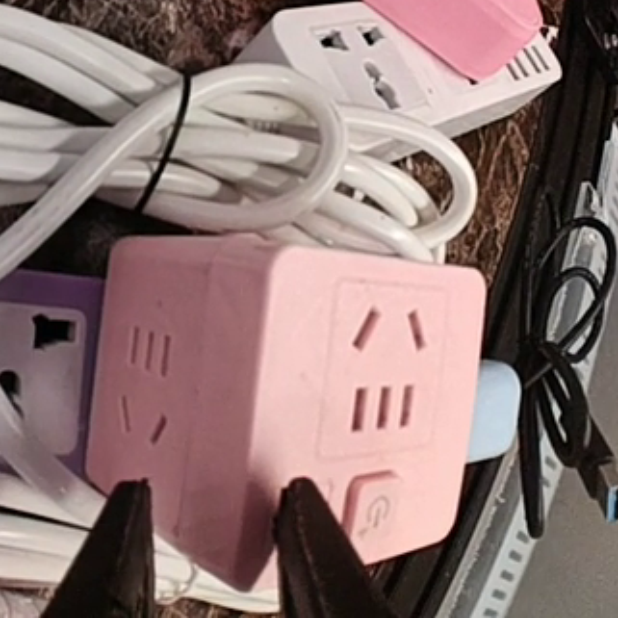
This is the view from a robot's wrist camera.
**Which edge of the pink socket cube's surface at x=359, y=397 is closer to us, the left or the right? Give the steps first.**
Normal (right, down, forward): (0.67, 0.09, -0.74)
Result: The left edge

